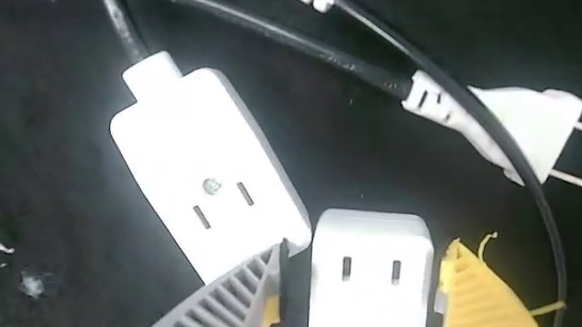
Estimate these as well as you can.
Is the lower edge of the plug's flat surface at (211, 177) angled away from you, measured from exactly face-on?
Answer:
Yes
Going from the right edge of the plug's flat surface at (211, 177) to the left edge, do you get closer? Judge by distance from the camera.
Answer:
No
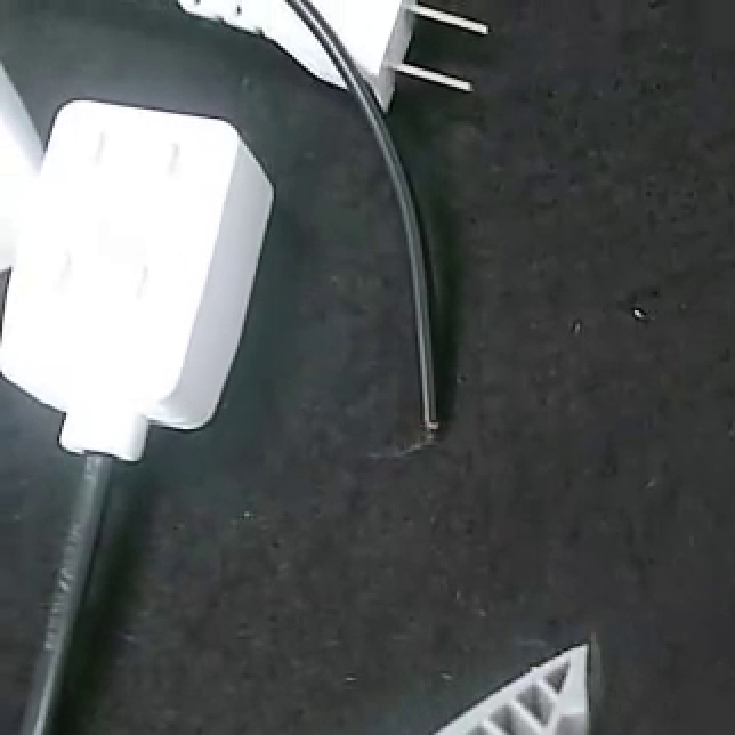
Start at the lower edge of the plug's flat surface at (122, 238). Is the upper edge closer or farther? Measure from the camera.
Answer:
Farther
